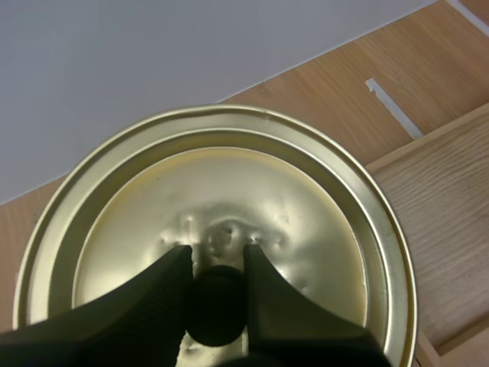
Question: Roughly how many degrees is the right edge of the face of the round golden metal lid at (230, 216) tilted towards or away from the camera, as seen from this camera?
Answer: towards the camera by 3 deg

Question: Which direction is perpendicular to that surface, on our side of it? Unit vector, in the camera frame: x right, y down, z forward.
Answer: x=0.00, y=-0.13, z=-0.99

